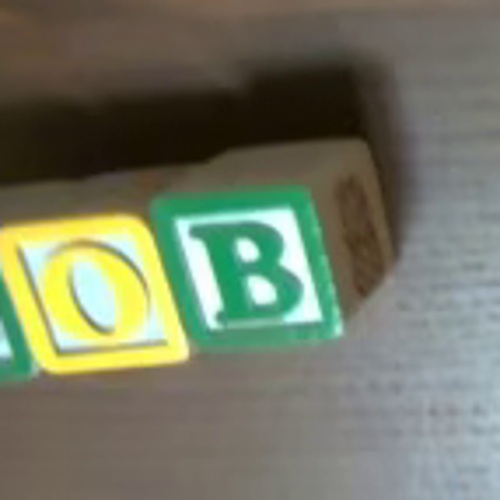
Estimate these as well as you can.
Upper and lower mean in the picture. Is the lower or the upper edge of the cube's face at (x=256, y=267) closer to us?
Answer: upper
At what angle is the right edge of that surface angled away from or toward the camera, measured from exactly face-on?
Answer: toward by 27 degrees
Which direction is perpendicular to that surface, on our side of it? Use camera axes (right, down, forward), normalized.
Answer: (-0.42, 0.36, -0.83)
